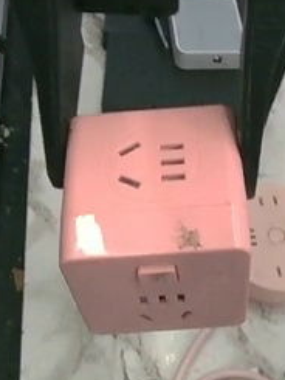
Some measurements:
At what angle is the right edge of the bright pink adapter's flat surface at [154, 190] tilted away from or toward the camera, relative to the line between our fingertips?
0 degrees
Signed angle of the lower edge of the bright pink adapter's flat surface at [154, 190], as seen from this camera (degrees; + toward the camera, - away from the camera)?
39
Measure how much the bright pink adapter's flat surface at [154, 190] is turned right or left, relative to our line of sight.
5 degrees left
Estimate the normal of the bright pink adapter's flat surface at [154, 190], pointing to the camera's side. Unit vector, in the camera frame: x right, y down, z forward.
x=-0.08, y=-0.62, z=-0.78
